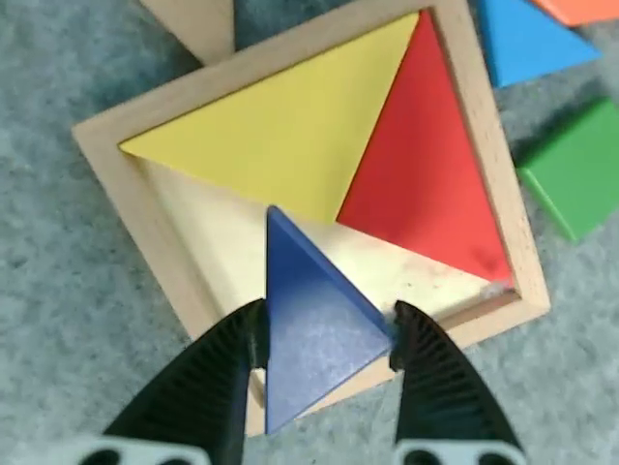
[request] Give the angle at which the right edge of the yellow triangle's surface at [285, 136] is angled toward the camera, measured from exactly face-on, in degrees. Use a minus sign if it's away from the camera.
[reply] -1
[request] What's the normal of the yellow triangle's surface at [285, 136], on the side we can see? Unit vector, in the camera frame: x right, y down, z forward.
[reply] [0.08, 0.27, -0.96]
